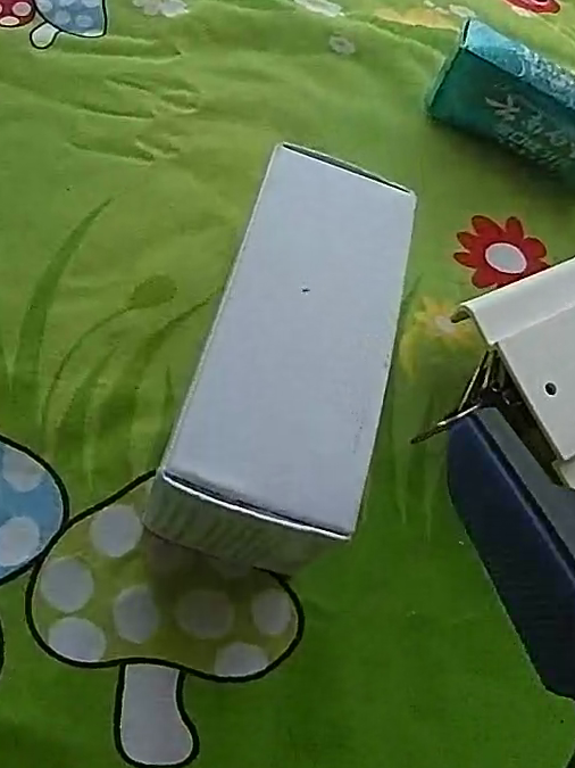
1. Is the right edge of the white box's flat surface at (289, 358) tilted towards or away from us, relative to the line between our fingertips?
Away.
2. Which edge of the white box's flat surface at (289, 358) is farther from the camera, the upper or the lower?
Upper.
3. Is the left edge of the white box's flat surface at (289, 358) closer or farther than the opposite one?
Closer.
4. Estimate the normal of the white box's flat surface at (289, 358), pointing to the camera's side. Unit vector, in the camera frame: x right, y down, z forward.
[0.26, -0.38, -0.89]
